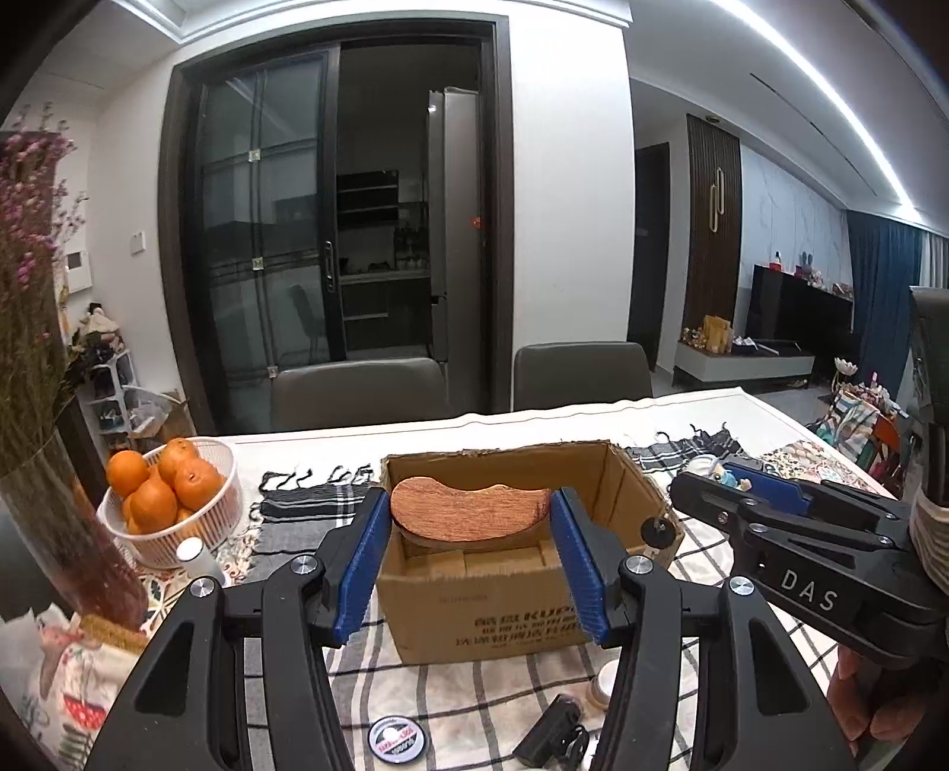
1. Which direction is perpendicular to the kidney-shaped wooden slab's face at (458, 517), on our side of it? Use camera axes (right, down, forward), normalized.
[0.14, -0.66, -0.74]
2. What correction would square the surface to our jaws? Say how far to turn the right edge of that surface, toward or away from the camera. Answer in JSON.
{"turn": "toward", "degrees": 7}
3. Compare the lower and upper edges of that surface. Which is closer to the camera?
lower
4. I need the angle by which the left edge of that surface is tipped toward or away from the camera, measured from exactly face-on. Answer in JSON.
{"direction": "toward", "degrees": 7}
